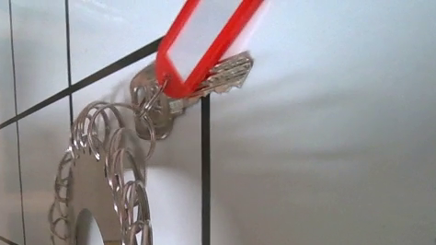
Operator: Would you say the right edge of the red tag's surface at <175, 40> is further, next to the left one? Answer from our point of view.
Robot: No
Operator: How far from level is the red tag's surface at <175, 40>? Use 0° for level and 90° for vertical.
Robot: 1°
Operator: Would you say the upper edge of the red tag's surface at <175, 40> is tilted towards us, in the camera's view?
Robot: No
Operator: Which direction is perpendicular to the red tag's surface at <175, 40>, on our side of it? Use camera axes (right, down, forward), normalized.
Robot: x=-0.68, y=-0.09, z=-0.73
